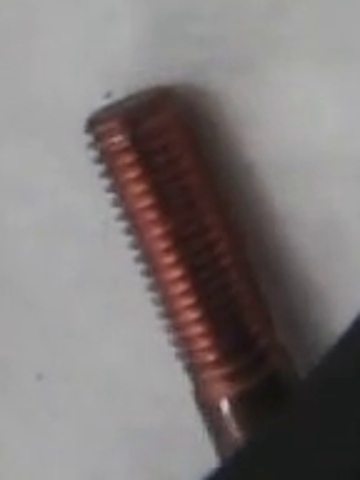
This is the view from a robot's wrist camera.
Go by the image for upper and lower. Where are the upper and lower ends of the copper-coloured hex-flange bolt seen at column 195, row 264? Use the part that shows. column 129, row 97 and column 263, row 437
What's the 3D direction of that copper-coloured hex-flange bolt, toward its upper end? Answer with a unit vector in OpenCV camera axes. [-0.37, -0.90, -0.24]
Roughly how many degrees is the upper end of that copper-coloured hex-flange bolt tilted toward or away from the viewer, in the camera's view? 15° toward the viewer
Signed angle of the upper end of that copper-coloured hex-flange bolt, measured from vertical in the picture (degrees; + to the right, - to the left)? -22
